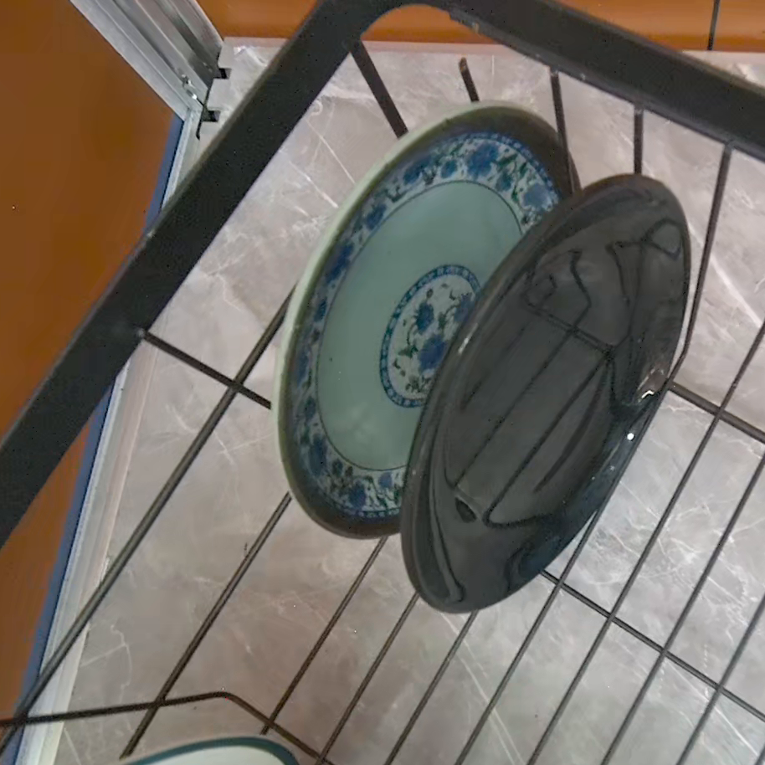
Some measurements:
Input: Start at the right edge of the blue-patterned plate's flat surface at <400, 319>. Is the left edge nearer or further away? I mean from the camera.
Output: nearer
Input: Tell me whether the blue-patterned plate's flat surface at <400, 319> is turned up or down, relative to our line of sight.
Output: down
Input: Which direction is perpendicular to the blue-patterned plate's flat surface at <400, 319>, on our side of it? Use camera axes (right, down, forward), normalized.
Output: (0.68, 0.44, -0.59)
